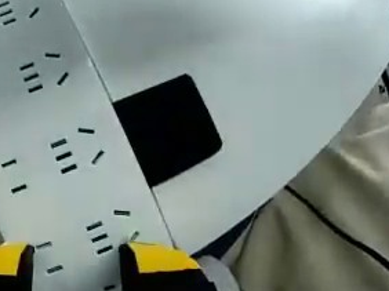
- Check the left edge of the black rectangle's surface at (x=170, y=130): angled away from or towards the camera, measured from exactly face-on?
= towards
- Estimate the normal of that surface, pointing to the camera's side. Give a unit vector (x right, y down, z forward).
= (0.48, -0.17, -0.86)
